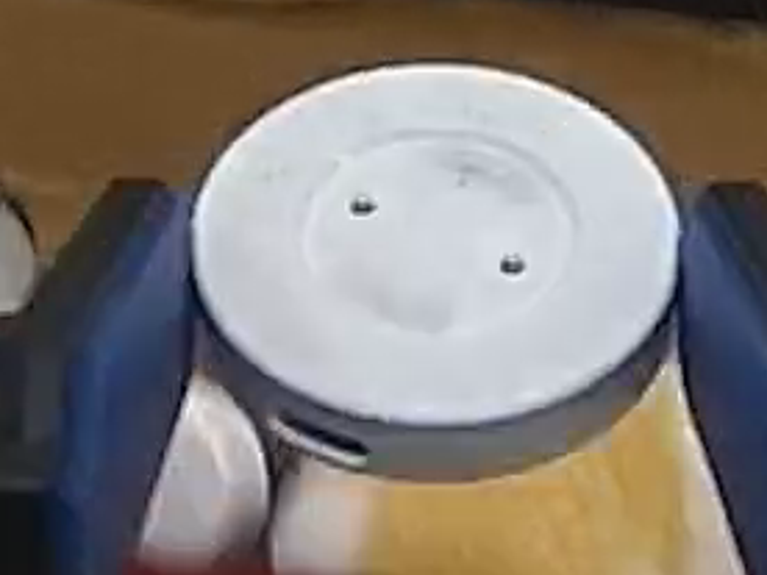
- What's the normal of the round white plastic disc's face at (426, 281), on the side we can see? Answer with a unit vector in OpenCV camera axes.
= (-0.05, -0.61, -0.79)
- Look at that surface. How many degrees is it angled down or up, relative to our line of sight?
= Up by 37 degrees.
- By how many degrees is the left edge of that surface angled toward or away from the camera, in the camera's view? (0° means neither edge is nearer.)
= Away from the camera by 3 degrees.
